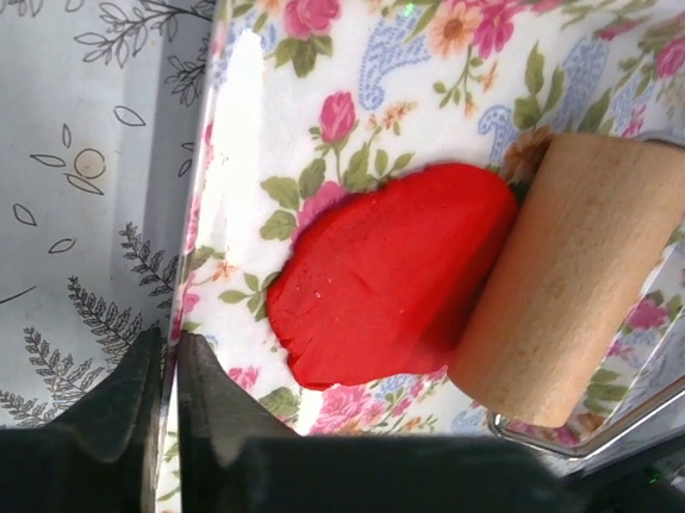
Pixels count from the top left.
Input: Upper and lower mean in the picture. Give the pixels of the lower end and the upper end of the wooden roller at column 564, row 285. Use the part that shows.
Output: column 499, row 413 and column 639, row 140
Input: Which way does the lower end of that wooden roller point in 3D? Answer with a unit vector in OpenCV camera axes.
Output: (-0.32, 0.93, 0.17)
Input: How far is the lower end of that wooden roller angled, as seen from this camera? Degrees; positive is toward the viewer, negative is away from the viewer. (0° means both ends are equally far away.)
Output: -6
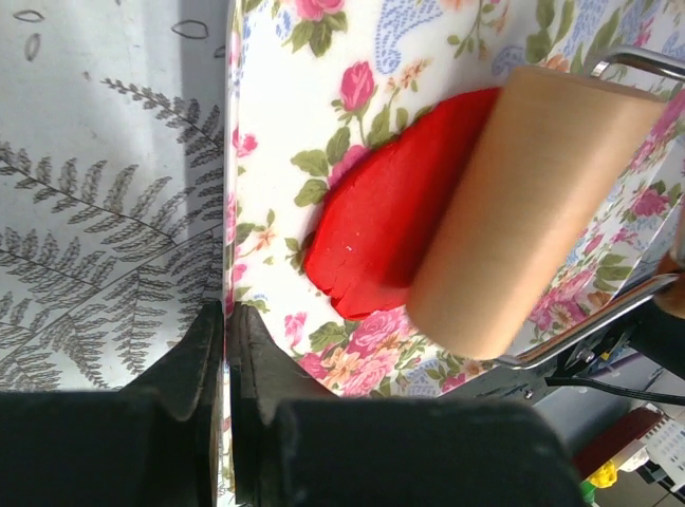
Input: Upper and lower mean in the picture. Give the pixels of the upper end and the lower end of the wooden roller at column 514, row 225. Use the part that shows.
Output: column 593, row 78 and column 446, row 348
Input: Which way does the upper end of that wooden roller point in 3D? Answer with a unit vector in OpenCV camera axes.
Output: (0.29, -0.85, -0.43)
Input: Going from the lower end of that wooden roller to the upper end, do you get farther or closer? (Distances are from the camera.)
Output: Closer.
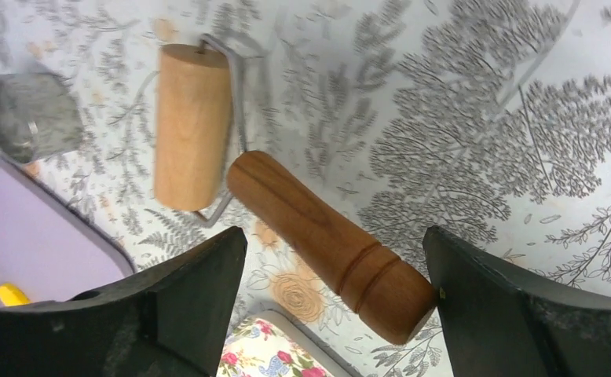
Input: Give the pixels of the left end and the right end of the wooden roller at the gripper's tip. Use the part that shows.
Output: column 236, row 159 and column 420, row 327
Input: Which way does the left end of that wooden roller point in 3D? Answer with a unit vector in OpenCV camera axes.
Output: (-0.65, -0.55, 0.52)
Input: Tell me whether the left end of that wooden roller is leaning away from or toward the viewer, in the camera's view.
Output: Away from the viewer.
